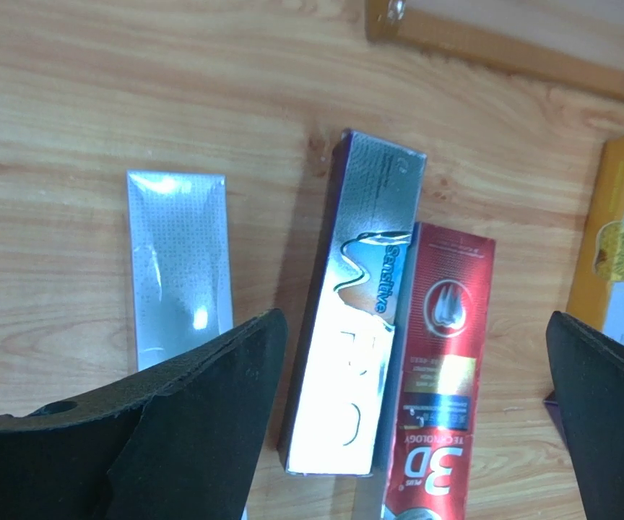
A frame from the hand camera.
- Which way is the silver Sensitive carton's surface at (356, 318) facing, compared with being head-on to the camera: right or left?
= right
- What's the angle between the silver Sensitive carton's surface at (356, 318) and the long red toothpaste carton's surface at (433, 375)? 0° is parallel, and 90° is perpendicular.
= 1°
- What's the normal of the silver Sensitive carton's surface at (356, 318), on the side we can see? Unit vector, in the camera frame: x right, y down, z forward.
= x=0.24, y=-0.08, z=-0.97
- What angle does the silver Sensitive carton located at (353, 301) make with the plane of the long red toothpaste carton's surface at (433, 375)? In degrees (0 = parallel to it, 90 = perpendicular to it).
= 0°
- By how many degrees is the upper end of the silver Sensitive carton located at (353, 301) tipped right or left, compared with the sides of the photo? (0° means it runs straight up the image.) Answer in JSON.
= {"direction": "right", "degrees": 12}
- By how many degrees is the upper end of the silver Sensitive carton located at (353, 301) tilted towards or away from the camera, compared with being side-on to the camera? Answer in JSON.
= {"direction": "away", "degrees": 4}
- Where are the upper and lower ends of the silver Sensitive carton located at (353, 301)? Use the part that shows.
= (387, 138) and (318, 476)
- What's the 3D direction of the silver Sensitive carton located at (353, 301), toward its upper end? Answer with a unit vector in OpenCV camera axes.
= x=0.21, y=-0.97, z=0.13
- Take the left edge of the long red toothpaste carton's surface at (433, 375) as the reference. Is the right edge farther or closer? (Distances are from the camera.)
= farther
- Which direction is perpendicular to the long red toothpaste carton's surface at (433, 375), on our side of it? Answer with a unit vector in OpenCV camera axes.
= x=0.25, y=-0.07, z=-0.97
